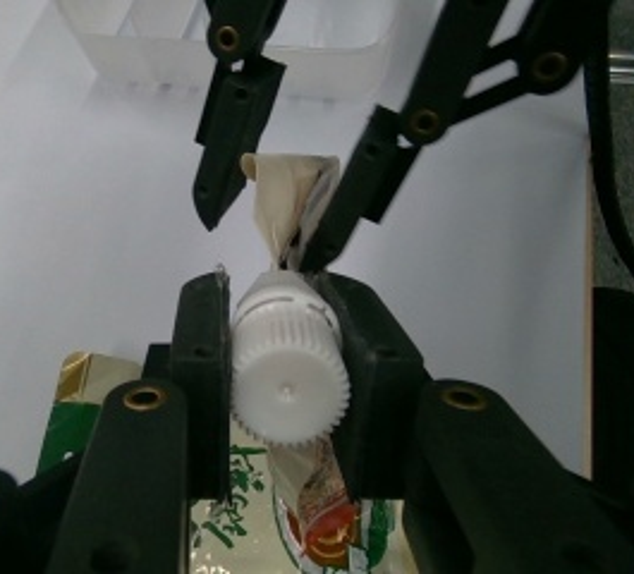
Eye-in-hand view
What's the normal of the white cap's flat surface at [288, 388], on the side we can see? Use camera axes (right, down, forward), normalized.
x=0.13, y=0.22, z=-0.97
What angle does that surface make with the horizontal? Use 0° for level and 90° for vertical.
39 deg
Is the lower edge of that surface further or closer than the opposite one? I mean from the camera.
further
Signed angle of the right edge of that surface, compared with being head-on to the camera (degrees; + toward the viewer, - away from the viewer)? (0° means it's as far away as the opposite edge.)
-5
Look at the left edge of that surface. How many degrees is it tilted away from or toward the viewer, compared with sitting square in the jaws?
3 deg away
